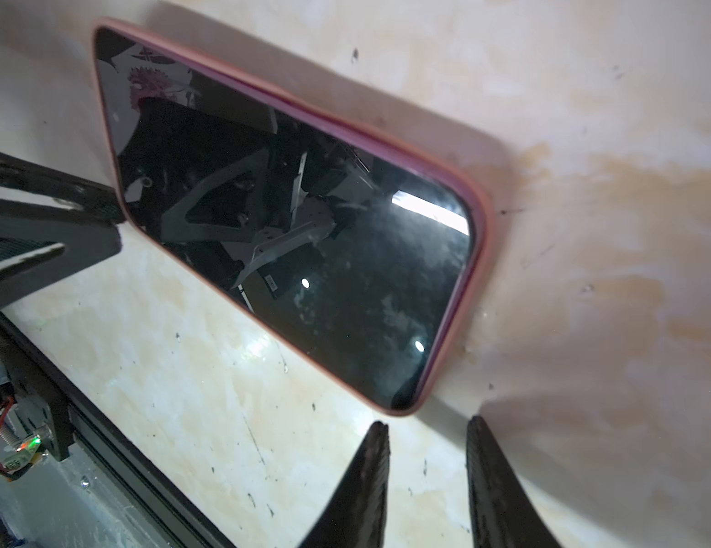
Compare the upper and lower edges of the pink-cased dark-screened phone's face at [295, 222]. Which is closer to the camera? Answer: The upper edge.
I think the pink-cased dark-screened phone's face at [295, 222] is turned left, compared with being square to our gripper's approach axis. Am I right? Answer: Yes.
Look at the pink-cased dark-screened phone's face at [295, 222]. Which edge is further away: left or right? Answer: The left edge.
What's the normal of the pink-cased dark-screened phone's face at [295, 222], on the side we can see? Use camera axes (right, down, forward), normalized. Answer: x=-0.59, y=0.32, z=-0.74
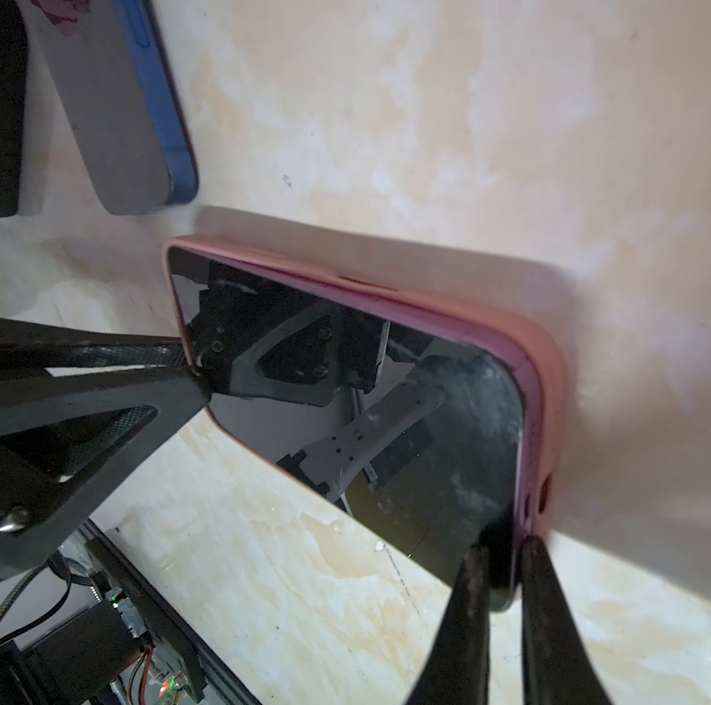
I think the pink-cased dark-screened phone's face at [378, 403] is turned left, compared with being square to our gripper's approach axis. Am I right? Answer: Yes.
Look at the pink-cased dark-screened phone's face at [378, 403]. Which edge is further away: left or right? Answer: The left edge.
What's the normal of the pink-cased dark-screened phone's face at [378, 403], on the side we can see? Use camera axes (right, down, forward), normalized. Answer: x=-0.76, y=0.30, z=-0.58
